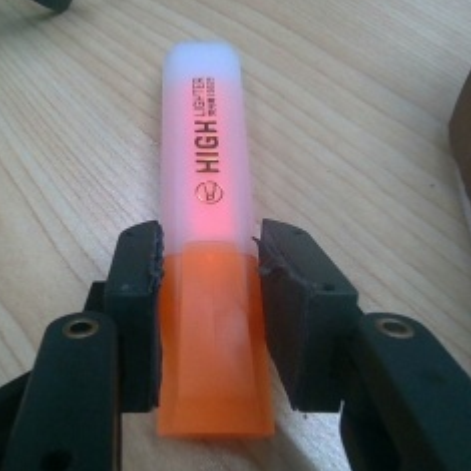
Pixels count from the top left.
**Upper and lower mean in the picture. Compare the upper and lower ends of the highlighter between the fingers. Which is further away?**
upper

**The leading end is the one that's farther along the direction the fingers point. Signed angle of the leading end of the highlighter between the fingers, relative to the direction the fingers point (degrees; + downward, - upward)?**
-42

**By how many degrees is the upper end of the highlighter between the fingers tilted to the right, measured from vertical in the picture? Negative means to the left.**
-2

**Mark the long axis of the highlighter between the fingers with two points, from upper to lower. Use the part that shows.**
204,41 and 215,436

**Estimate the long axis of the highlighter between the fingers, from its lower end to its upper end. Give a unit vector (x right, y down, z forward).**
[-0.05, -0.87, 0.49]

